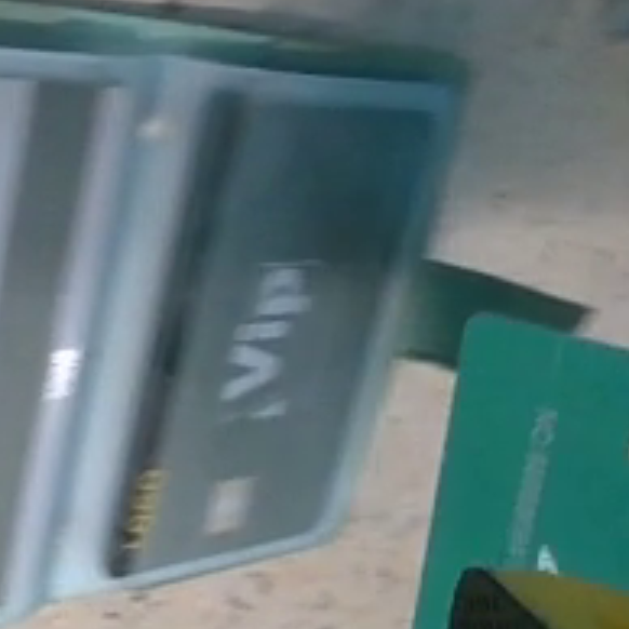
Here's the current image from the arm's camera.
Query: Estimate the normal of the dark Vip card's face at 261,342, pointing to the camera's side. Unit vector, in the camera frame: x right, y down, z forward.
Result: (0.72, 0.38, -0.58)
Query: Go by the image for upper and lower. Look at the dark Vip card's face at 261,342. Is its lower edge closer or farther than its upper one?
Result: Farther
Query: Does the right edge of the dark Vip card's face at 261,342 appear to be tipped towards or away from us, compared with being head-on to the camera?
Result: Away
